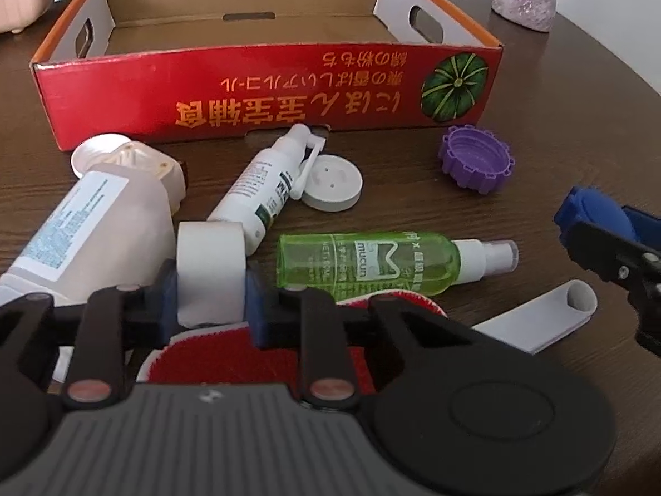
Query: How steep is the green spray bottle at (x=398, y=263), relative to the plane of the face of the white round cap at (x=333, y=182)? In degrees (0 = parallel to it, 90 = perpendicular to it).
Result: 3 degrees
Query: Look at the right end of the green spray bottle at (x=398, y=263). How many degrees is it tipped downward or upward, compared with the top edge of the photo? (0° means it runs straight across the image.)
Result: 0 degrees
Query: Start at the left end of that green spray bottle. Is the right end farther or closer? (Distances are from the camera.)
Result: Farther
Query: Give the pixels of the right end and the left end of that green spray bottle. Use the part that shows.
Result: (x=518, y=259) and (x=276, y=261)
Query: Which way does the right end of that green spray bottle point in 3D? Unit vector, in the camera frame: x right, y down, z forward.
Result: (0.96, 0.04, 0.27)
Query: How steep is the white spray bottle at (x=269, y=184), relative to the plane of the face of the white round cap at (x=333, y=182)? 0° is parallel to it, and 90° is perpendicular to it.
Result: 5 degrees
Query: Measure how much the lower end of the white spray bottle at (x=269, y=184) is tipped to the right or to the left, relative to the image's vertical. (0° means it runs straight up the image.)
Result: Left by 39 degrees
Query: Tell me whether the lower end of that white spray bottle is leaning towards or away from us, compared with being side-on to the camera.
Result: Towards
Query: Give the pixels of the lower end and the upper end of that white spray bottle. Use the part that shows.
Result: (x=225, y=238) and (x=312, y=130)
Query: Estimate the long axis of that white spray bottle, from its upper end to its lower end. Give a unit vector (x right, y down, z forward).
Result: (-0.35, 0.65, -0.67)
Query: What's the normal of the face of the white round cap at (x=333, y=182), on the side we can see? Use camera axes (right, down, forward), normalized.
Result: (0.18, -0.58, -0.80)
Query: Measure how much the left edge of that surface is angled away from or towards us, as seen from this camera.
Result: Towards by 14 degrees
